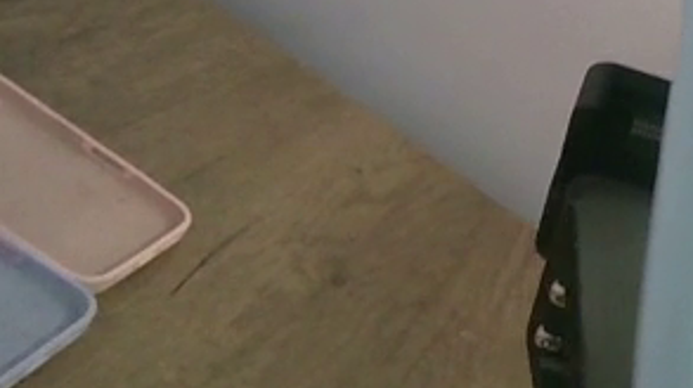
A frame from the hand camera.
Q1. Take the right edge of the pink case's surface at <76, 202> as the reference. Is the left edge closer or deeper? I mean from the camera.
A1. Closer

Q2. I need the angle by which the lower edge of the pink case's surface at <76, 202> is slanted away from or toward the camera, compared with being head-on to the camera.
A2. Toward the camera by 46°

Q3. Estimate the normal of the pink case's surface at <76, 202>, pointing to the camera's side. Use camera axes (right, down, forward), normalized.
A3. (0.42, -0.69, -0.59)

